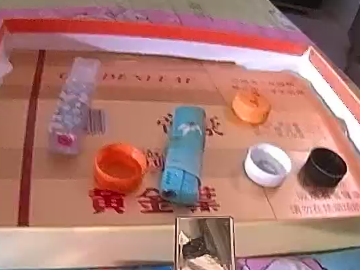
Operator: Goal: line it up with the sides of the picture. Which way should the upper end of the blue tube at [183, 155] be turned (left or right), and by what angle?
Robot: Turn it 8° left
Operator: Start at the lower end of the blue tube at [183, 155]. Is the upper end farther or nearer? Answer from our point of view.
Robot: Farther
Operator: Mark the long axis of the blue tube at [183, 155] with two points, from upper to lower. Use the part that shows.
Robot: [190, 105] and [177, 206]
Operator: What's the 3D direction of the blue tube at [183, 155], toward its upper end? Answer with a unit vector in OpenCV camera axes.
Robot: [0.10, -0.64, 0.76]
